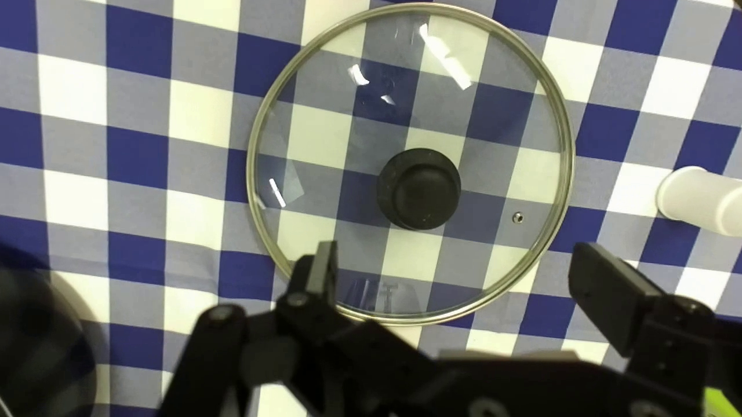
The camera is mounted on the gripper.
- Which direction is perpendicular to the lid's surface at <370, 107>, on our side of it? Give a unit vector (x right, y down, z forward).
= [0.05, 0.29, -0.96]
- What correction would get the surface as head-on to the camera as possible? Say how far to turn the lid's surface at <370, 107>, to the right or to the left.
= Turn it 2 degrees to the left
